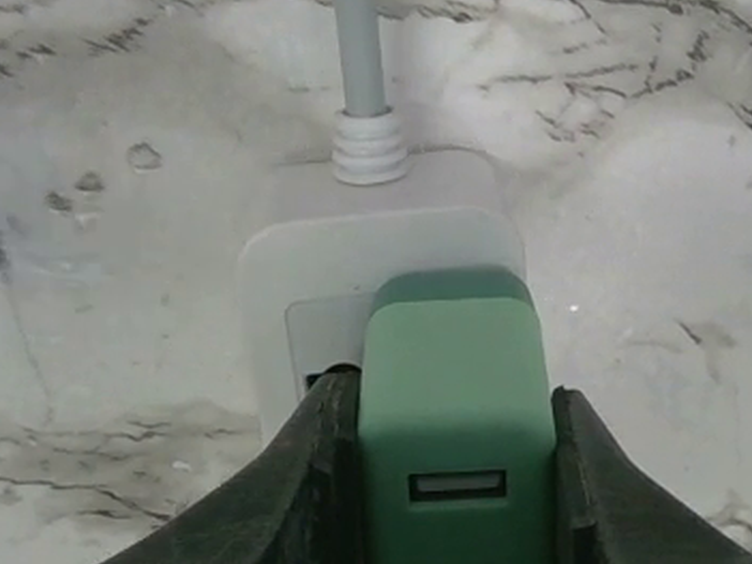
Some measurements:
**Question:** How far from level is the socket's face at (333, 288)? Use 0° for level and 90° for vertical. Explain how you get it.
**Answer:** Normal (right, down, forward): (-0.09, 0.41, -0.91)
Up: (0.00, 0.37, -0.93)
Result: 6 degrees

